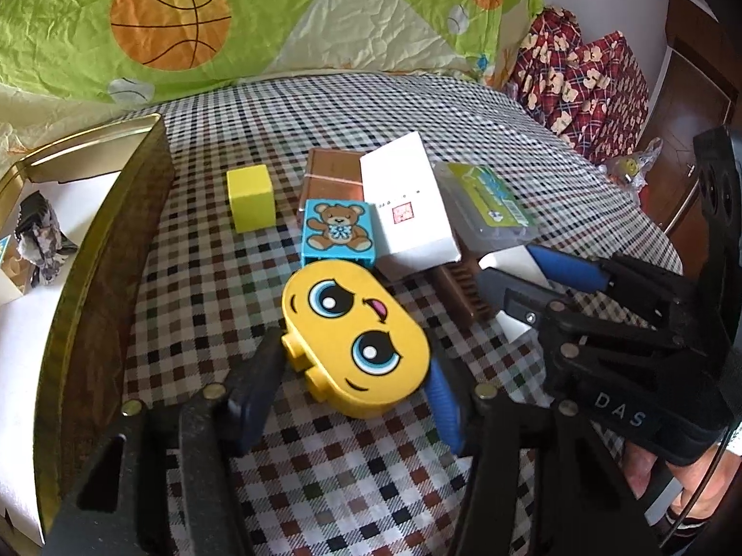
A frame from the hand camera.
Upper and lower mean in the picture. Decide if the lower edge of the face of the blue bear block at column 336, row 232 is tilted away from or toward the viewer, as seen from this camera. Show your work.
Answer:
Normal (right, down, forward): (0.16, -0.60, -0.78)
Result: Toward.
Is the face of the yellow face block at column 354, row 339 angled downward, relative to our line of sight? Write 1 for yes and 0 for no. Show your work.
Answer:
Normal (right, down, forward): (0.13, -0.60, -0.79)
Result: 0
